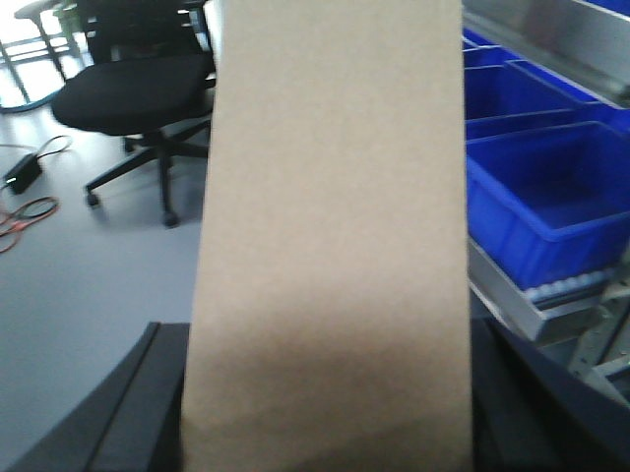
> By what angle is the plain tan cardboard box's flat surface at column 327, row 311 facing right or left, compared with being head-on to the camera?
right by 2 degrees
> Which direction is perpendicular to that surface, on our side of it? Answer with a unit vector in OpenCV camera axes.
x=0.00, y=-0.12, z=-0.99
